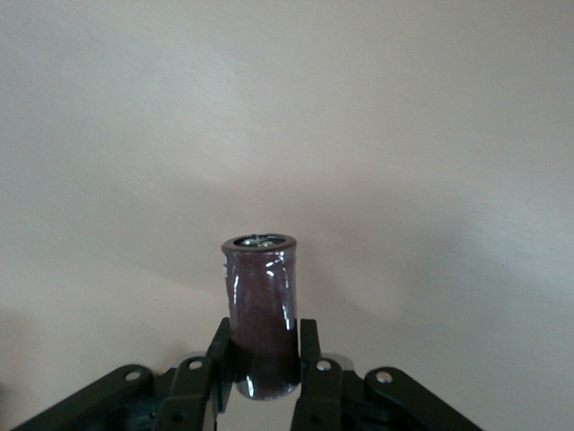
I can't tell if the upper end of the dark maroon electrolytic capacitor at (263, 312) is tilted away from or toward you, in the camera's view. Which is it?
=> Toward
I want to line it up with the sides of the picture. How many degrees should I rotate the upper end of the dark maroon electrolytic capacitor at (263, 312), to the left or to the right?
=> Turn it 5° right
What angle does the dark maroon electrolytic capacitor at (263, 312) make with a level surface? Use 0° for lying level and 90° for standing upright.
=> 4°
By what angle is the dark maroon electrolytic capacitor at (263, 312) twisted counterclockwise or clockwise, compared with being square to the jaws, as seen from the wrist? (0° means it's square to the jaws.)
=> 3° CCW
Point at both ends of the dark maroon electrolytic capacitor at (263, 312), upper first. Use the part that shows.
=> (257, 234) and (270, 399)
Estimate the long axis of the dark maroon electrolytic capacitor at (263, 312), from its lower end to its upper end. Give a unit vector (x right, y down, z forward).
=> (-0.07, -0.99, -0.08)
